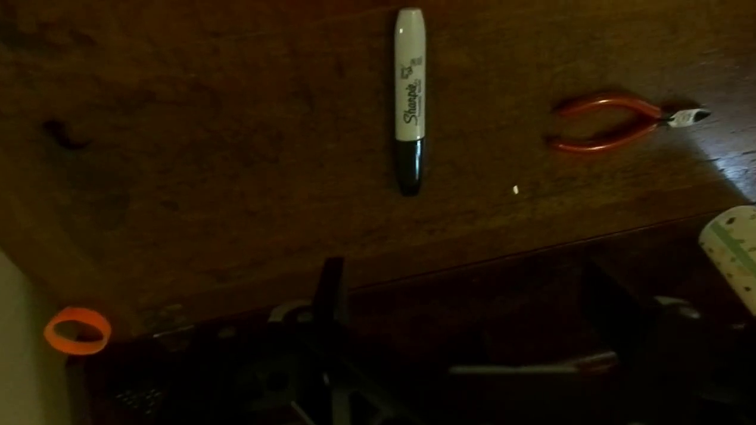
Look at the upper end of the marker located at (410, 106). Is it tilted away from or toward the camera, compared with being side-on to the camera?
toward the camera
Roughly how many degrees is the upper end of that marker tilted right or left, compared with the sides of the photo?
0 degrees
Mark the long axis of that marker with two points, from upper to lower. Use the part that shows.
(411, 7) and (409, 195)
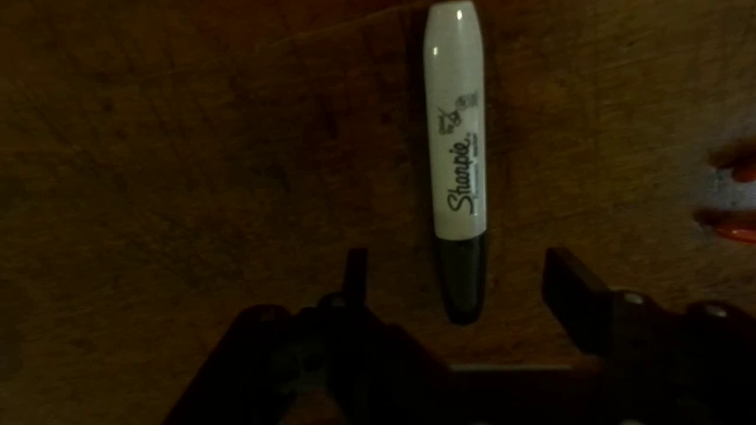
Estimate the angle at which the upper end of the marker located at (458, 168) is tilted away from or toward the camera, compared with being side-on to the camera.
toward the camera by 25 degrees
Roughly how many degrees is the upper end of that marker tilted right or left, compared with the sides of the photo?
left by 3 degrees
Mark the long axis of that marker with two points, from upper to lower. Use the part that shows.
(450, 1) and (465, 324)
